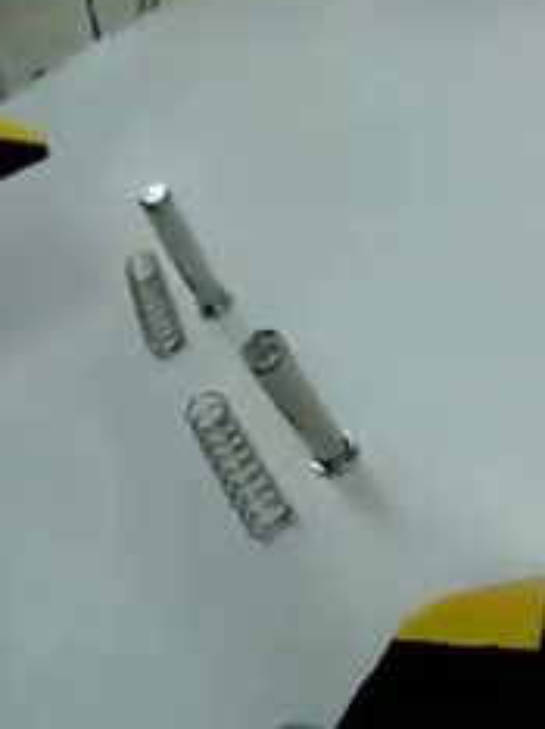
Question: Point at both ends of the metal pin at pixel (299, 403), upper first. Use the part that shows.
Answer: (253, 335) and (348, 468)

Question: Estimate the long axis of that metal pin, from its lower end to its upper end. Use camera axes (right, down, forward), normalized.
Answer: (-0.39, -0.56, -0.73)

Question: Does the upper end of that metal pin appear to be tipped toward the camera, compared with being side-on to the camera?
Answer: yes

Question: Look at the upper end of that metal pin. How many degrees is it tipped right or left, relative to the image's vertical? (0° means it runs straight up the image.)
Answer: left by 35 degrees

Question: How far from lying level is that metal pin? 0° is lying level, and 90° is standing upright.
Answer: 88 degrees

